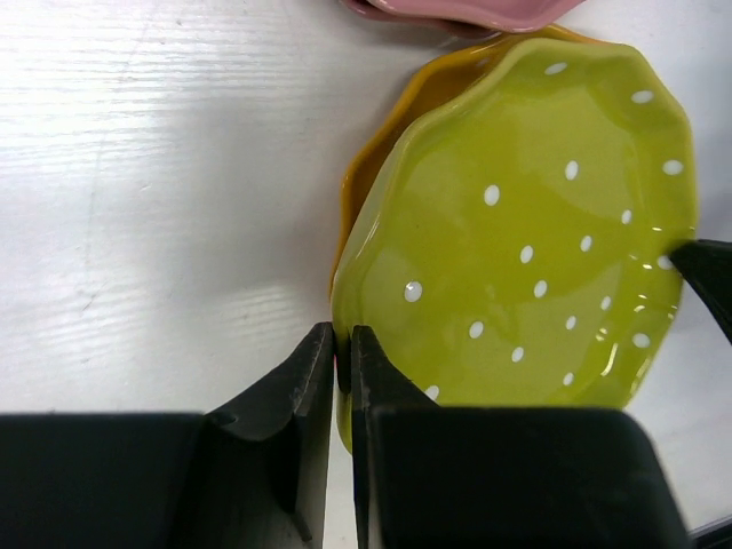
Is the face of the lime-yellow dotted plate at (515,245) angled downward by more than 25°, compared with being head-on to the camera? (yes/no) no
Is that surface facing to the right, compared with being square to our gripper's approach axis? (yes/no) yes
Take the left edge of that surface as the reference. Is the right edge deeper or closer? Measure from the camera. deeper
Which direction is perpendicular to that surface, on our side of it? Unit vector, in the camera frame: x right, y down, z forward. x=0.39, y=0.24, z=-0.89
